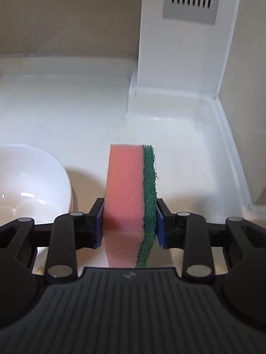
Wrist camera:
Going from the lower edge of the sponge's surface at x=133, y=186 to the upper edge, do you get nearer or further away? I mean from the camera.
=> Further away
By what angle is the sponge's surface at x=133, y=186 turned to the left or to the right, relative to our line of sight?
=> 3 degrees to the left
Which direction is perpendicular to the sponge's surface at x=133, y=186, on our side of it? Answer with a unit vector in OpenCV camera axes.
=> [-0.05, -0.50, -0.86]
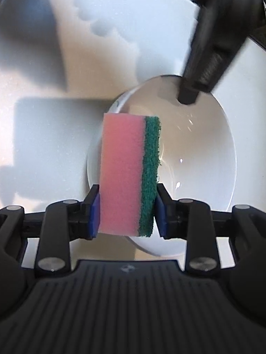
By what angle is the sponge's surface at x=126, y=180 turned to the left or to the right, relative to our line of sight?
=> 6 degrees to the left
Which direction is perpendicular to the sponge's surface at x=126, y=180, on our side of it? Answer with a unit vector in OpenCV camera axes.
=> [-0.08, 0.10, -0.99]
